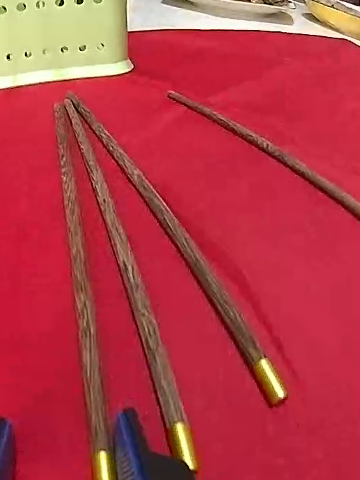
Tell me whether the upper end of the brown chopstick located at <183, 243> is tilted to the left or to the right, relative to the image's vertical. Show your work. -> Ends: upper <69, 94>; lower <280, 403>
Result: Left.
